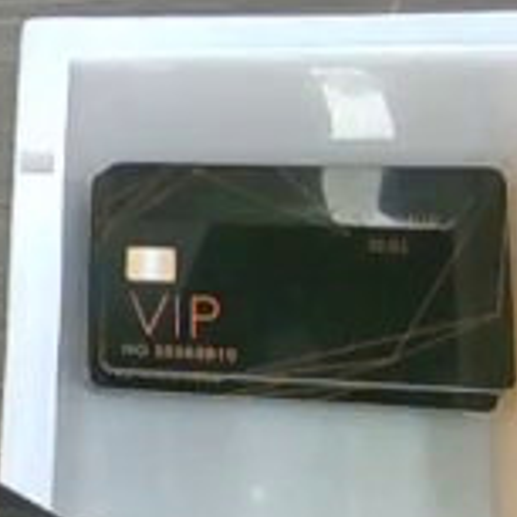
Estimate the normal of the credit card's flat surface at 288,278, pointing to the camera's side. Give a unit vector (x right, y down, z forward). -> (0.18, -0.29, -0.94)
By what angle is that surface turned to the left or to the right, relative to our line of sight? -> Right by 12°
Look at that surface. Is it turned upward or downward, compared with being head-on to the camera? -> Up
